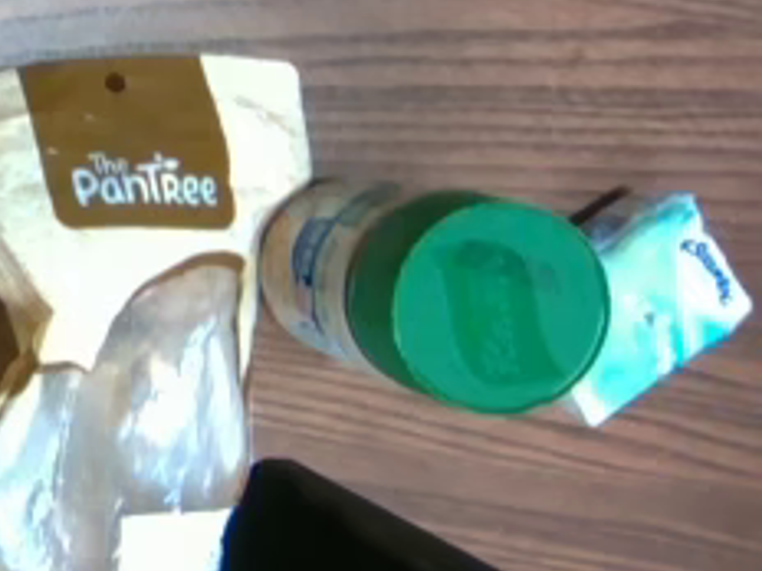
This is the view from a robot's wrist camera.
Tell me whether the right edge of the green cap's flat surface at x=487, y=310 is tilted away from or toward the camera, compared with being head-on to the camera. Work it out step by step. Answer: Normal (right, down, forward): [0.51, 0.15, -0.85]
Result: away
